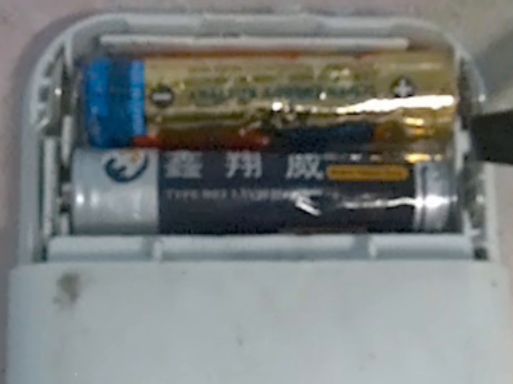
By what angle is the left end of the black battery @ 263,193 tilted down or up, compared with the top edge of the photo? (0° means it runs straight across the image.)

0°

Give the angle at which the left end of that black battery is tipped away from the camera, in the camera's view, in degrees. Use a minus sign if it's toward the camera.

-4

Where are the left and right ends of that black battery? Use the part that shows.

68,192 and 456,195

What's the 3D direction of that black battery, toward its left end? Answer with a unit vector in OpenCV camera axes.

[-1.00, -0.01, -0.05]

